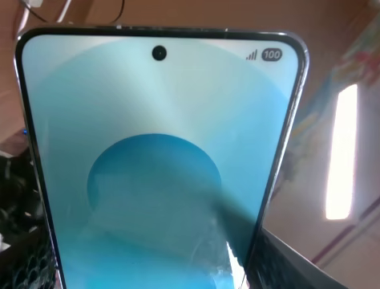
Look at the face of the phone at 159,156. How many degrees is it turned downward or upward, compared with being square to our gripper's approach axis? upward by 3 degrees
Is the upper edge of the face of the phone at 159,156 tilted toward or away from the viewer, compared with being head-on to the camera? toward the viewer
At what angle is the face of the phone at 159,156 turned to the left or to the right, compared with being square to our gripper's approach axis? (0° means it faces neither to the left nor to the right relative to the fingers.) 0 degrees
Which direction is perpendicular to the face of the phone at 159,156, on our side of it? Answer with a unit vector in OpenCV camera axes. (0.13, 0.39, -0.91)
